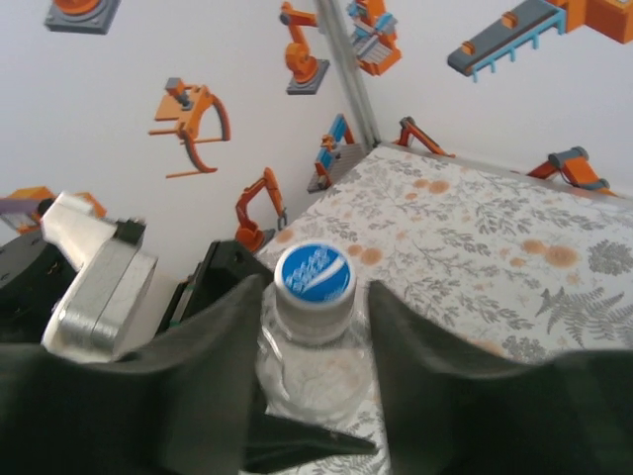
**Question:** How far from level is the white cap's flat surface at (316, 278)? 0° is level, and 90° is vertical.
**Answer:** 27°

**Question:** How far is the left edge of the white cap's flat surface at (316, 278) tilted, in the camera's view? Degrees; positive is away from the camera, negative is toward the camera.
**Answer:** -1

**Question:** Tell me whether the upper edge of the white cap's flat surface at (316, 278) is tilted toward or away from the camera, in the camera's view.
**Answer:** Away from the camera

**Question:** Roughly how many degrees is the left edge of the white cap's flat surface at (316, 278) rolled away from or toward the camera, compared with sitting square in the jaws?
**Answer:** Toward the camera by 2°

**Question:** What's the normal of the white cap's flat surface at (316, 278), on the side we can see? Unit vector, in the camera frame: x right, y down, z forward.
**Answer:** [0.02, -0.54, -0.84]

